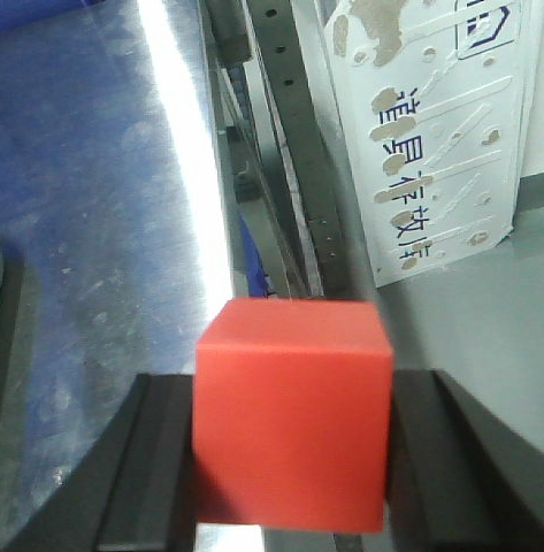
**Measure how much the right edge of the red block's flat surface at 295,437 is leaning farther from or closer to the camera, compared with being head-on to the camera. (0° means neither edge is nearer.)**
1 degree closer

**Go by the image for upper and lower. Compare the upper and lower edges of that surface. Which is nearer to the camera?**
Upper

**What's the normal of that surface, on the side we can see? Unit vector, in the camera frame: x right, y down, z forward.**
x=-0.05, y=0.21, z=-0.98

